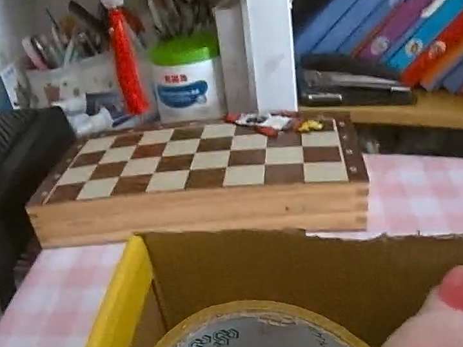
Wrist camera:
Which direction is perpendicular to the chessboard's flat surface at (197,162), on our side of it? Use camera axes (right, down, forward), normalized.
(-0.12, -0.87, -0.48)
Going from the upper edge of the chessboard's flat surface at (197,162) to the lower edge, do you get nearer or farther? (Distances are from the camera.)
Nearer
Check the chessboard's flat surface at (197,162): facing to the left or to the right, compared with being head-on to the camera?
Left
